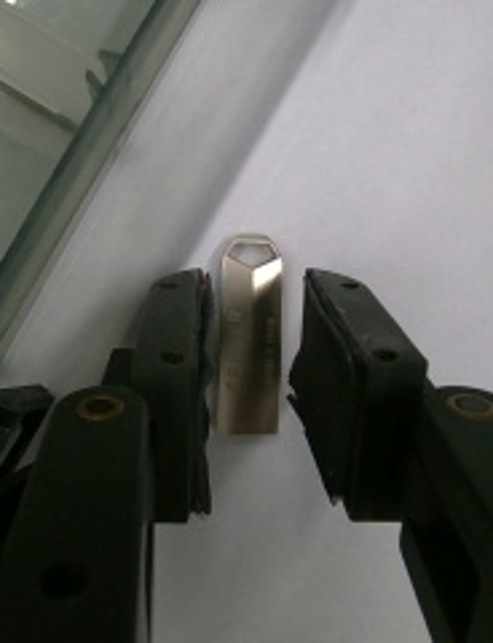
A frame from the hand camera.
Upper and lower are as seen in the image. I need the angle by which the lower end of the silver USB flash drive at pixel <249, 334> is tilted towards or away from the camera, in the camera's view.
5 deg away

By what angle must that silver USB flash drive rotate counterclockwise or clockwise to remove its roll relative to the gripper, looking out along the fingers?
Turn it 1 deg counterclockwise

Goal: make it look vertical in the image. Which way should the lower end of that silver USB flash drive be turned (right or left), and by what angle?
Turn it 1 deg right

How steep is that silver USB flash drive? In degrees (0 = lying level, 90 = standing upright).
0 deg

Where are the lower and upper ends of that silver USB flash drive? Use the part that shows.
<247, 433> and <251, 236>

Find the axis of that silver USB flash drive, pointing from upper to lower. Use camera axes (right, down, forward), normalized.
x=-0.02, y=1.00, z=0.06

